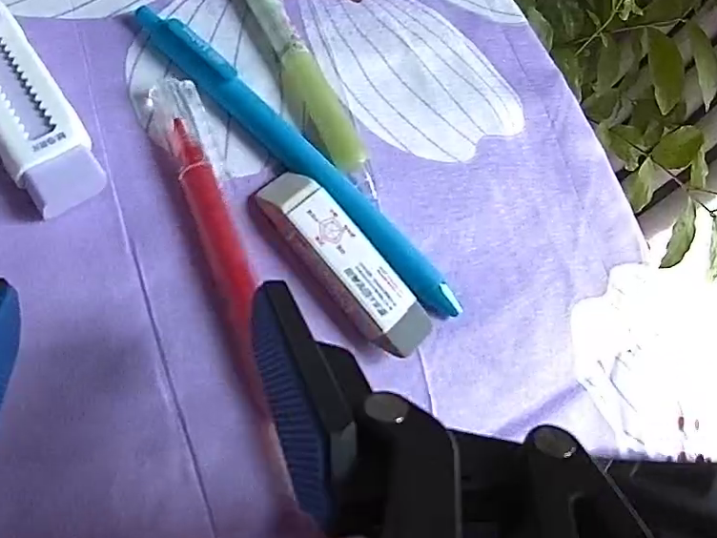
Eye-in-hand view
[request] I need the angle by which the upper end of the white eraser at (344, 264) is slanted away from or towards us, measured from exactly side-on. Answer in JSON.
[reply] {"direction": "towards", "degrees": 2}
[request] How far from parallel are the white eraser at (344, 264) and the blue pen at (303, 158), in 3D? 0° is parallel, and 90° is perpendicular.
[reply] 7 degrees
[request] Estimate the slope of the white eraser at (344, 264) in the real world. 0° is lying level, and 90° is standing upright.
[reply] 0 degrees
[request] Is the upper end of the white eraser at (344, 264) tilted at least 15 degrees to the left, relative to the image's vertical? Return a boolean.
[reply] true
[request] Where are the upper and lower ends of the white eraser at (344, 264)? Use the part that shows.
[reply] (272, 177) and (413, 352)
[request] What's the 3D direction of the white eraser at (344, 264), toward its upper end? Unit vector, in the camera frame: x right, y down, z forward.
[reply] [-0.63, -0.77, -0.05]
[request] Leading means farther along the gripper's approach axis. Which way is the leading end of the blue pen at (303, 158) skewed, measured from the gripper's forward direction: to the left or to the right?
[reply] left
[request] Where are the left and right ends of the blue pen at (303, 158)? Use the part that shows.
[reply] (137, 9) and (460, 313)
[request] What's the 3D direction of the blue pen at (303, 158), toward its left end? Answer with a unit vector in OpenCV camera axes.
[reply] [-0.71, -0.69, -0.11]
